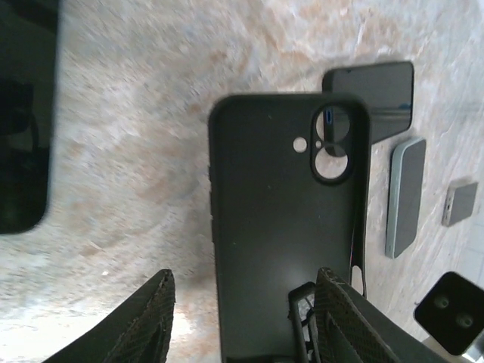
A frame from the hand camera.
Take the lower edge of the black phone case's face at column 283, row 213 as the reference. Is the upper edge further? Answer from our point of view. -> No.
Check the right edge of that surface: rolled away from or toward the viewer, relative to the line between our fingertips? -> Away.
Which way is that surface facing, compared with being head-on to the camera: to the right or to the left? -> Right.
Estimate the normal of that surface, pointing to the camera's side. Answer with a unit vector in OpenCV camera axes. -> x=0.14, y=0.23, z=-0.96
